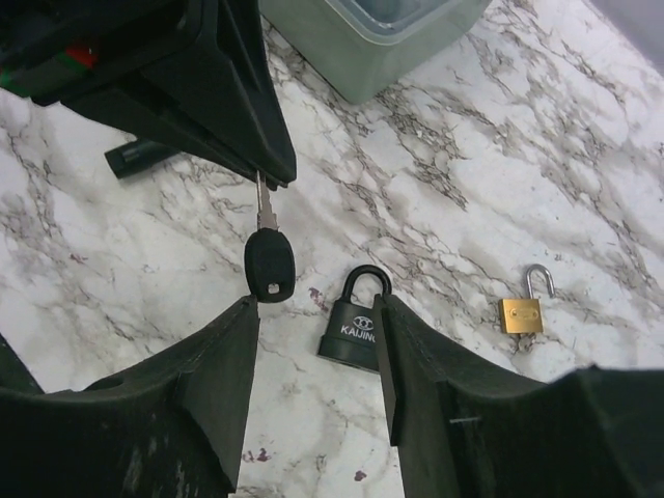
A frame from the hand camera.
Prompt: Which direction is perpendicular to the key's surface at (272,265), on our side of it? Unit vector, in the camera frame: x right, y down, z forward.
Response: (0.80, -0.10, -0.59)

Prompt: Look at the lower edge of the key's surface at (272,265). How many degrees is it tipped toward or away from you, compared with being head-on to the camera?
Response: toward by 6°

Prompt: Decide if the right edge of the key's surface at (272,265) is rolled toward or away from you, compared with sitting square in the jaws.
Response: away

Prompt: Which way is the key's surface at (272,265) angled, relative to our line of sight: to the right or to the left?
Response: right

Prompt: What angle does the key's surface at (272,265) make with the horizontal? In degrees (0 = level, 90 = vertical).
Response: 46°

